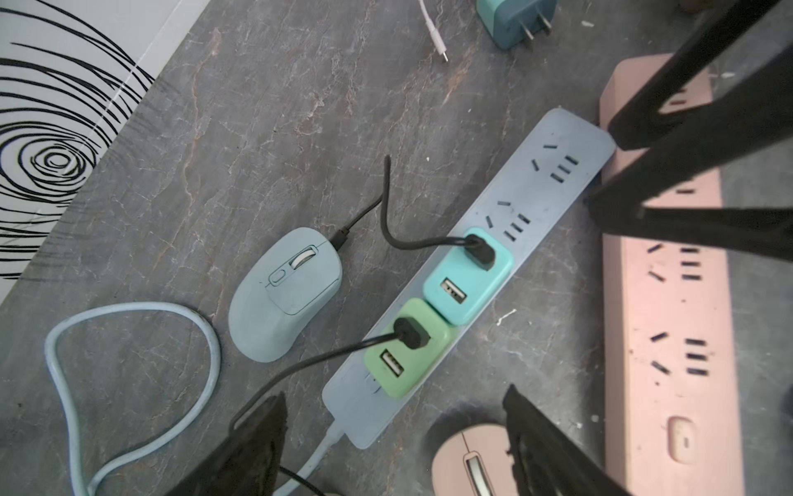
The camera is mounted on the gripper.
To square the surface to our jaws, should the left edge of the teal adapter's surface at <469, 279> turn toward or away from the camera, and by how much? Turn it toward the camera by 18°
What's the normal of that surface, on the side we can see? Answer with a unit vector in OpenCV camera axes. [-0.30, -0.19, -0.93]
